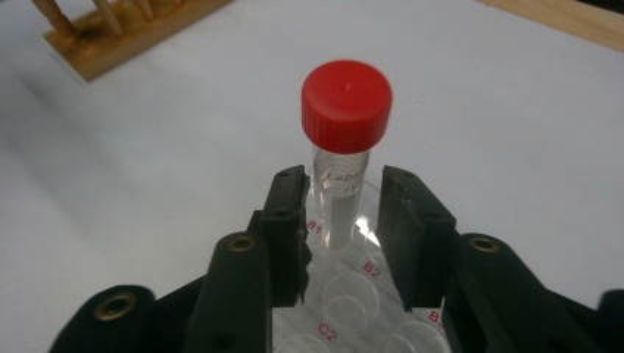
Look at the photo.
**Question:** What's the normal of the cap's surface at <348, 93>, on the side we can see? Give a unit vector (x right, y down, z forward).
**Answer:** [-0.06, -0.46, -0.89]

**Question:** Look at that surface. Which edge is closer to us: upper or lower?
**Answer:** lower

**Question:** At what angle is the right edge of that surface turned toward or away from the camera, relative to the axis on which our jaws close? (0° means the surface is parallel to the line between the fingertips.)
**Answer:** 4 deg toward

